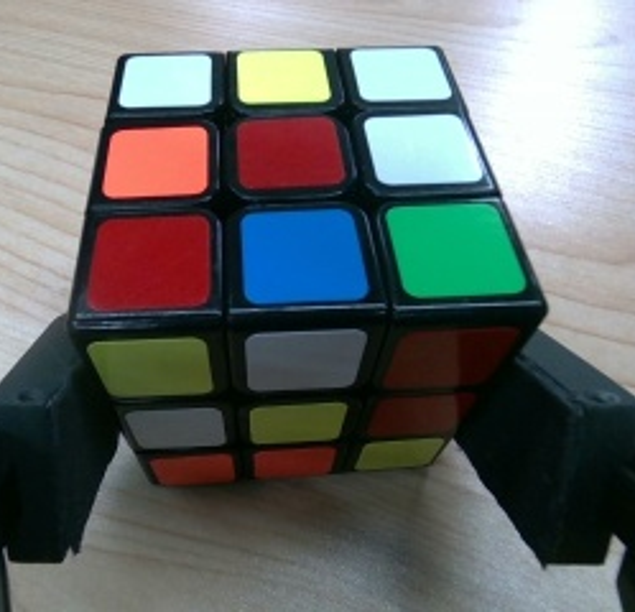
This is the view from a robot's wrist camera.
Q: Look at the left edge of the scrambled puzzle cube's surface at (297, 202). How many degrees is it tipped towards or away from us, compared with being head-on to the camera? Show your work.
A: Normal (right, down, forward): x=0.10, y=-0.53, z=-0.84
Result: Towards by 5°.
